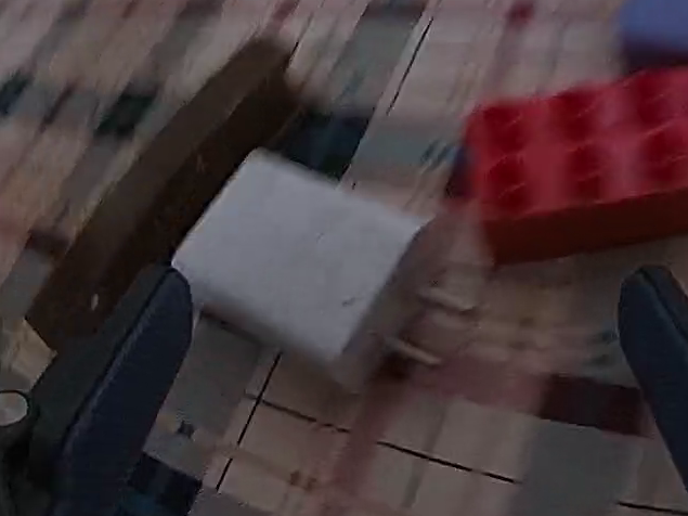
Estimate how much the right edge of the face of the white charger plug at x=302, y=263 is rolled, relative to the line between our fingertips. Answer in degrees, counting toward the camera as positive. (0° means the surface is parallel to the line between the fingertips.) 12
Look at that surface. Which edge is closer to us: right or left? Right
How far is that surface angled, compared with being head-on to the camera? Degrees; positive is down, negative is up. -29
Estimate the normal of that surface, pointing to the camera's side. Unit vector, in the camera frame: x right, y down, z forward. (-0.27, -0.46, -0.84)
